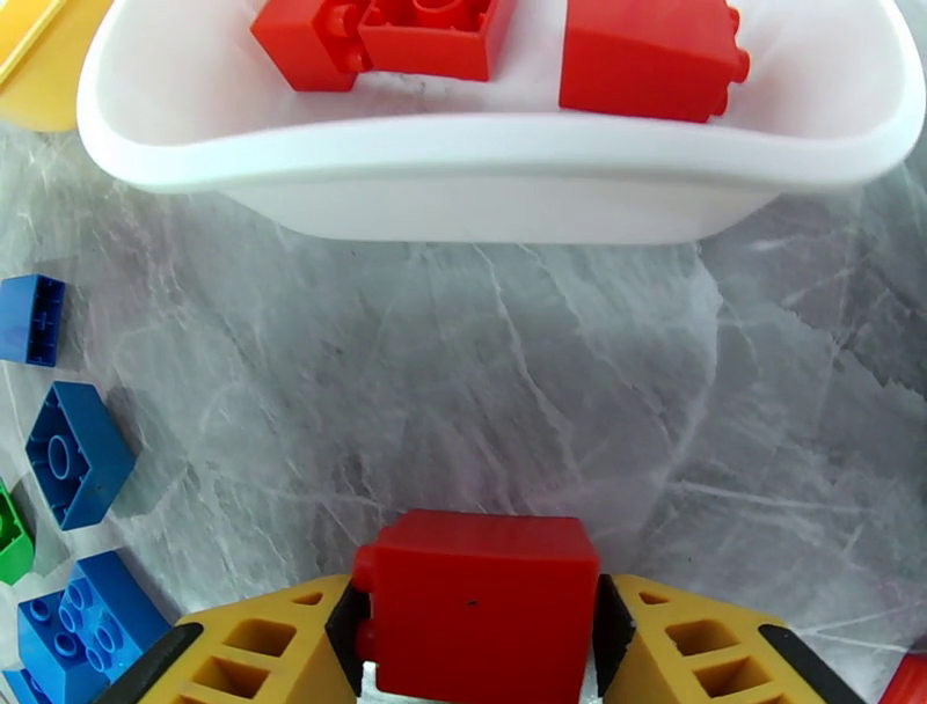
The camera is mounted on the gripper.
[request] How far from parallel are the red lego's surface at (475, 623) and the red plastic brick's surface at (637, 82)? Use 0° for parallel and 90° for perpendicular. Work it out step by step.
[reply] Normal (right, down, forward): (-0.09, -0.11, -0.99)
Other normal: (-0.17, 0.98, -0.10)
Result: 90°
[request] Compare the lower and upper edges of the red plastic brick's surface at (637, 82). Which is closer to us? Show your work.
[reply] Normal (right, down, forward): (-0.17, 0.98, -0.10)
Result: the upper edge
